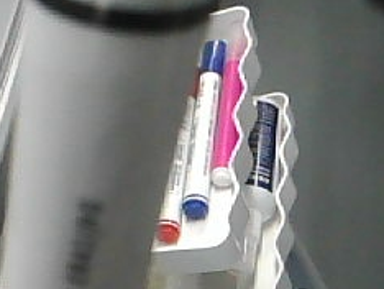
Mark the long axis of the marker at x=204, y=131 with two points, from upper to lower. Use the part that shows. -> x=215, y=40 and x=193, y=219
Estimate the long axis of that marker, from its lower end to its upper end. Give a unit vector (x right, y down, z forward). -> x=0.09, y=-0.76, z=0.65
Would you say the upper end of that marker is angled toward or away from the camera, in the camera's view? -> Away from the camera.
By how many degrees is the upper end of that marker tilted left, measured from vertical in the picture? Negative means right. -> -7
